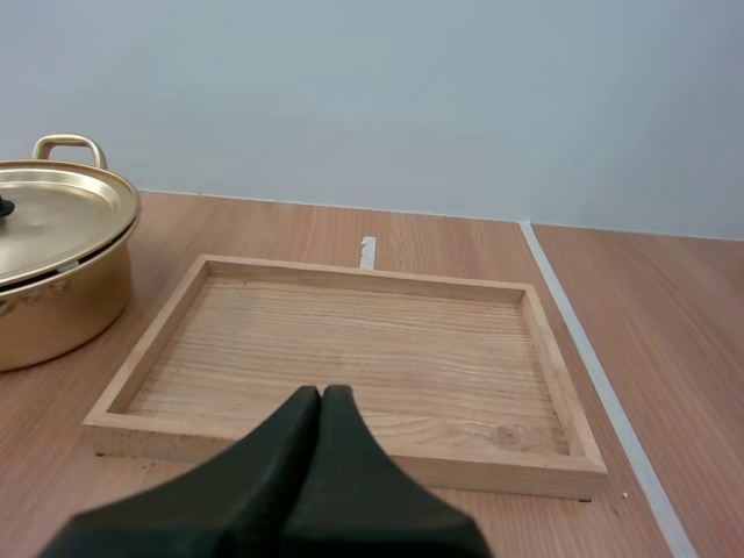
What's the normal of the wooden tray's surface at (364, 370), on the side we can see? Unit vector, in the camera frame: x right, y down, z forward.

x=0.07, y=-0.81, z=-0.58

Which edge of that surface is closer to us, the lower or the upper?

Lower.

